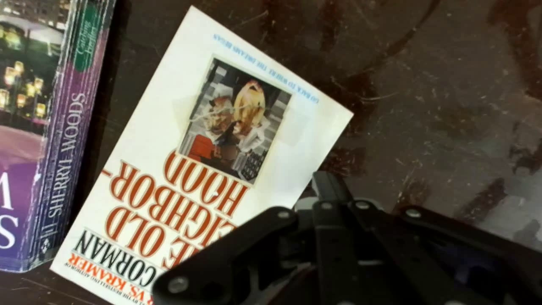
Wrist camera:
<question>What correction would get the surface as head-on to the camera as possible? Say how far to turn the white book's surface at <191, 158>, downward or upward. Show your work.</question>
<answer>Normal (right, down, forward): (0.03, 0.16, -0.99)
Result: turn it up by 10 degrees</answer>
